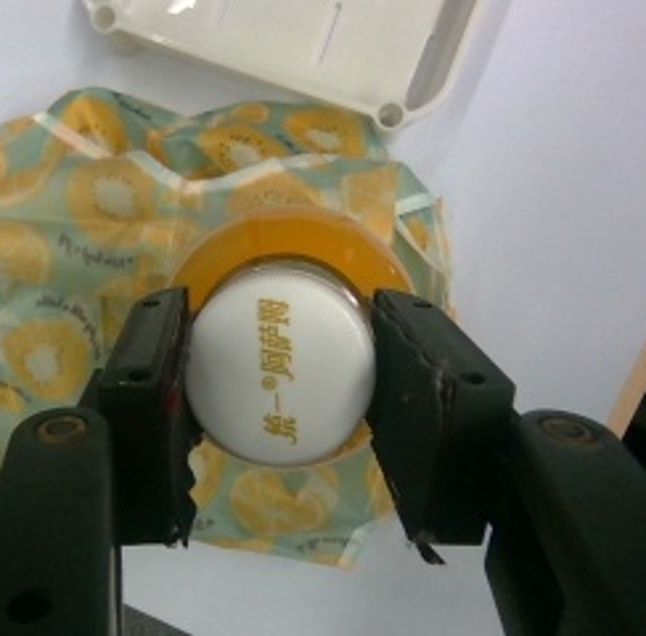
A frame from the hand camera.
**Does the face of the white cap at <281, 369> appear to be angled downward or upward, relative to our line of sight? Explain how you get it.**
Normal (right, down, forward): x=0.07, y=0.20, z=-0.98
Result: down

